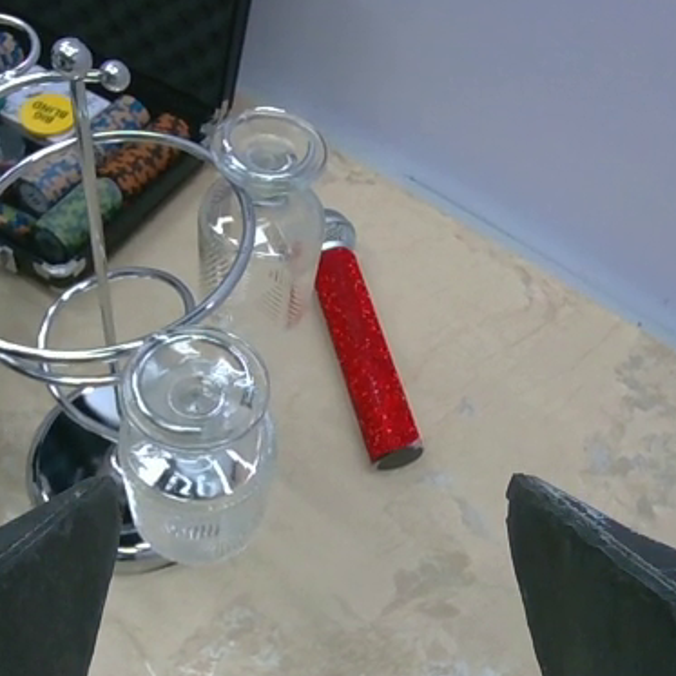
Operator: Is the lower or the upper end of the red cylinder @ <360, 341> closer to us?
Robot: lower
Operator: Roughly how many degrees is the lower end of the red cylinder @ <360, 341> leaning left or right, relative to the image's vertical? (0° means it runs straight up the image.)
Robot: 17 degrees right
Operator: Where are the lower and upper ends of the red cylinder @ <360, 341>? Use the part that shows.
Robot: <398, 468> and <321, 211>
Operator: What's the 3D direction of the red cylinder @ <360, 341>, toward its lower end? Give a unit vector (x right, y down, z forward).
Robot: (0.24, 0.83, -0.50)
